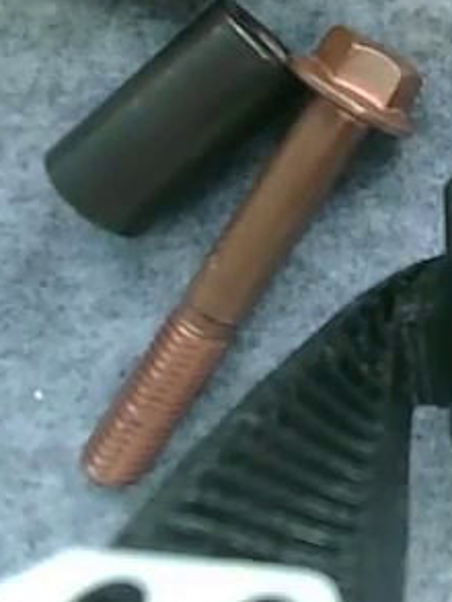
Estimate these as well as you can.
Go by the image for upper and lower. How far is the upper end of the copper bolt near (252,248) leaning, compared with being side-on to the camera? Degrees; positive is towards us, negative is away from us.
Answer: 20
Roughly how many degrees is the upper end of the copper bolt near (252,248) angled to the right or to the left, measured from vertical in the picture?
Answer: To the right by 33 degrees
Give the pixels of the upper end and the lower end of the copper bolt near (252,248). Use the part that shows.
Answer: (385,47) and (99,483)
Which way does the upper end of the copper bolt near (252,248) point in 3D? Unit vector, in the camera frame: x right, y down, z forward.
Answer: [0.47, -0.80, -0.38]
